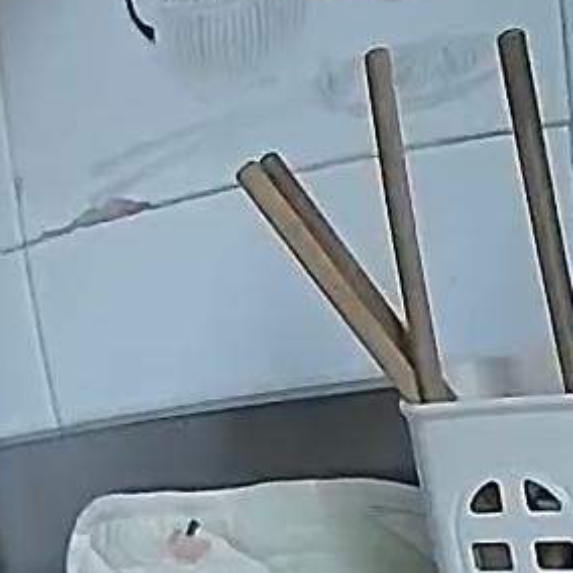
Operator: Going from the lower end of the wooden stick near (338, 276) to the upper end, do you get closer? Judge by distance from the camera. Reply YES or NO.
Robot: YES
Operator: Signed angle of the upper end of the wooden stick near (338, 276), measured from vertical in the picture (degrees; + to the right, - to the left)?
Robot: -36
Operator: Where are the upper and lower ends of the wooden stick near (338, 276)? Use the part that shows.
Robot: (254, 157) and (425, 395)
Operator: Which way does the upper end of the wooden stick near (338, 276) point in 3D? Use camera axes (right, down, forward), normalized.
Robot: (-0.60, -0.78, -0.16)
